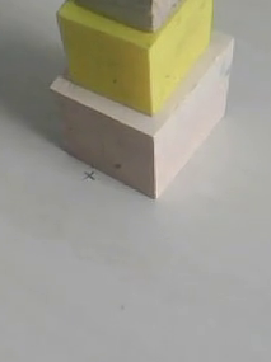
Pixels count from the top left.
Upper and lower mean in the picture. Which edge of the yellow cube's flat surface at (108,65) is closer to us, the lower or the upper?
upper
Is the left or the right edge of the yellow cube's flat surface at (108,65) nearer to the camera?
right
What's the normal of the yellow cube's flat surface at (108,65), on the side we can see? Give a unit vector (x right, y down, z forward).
x=-0.52, y=0.75, z=-0.40
